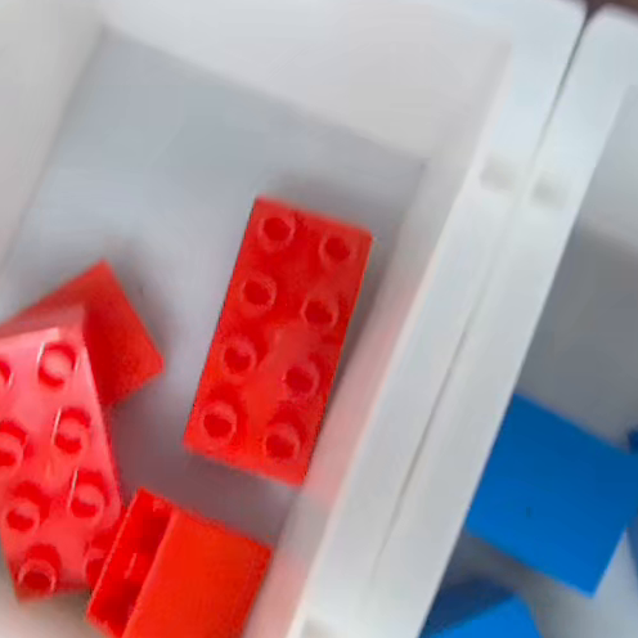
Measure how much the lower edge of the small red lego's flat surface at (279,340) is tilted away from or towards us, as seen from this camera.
5° towards

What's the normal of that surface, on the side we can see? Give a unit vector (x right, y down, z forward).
x=0.09, y=-0.11, z=-0.99

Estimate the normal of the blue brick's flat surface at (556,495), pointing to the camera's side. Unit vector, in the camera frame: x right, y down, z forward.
x=0.12, y=-0.12, z=-0.99

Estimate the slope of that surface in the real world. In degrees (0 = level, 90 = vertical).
1°

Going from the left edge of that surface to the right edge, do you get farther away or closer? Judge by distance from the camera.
Farther away

